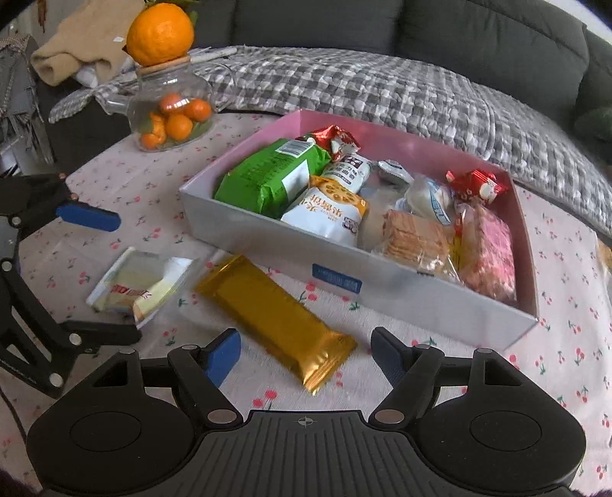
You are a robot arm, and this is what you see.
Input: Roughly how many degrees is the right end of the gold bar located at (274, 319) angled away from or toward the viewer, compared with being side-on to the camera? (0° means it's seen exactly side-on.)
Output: Toward by 27°
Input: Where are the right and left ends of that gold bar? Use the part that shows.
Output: (336, 372) and (214, 264)
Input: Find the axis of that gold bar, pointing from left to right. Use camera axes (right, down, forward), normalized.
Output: (0.72, 0.50, -0.48)
